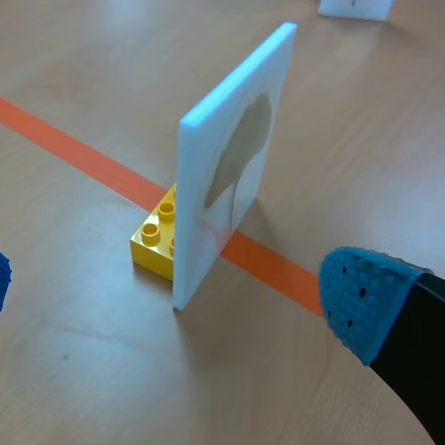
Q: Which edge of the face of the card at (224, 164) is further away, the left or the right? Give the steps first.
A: Normal (right, down, forward): x=0.89, y=0.39, z=-0.23
Result: Right
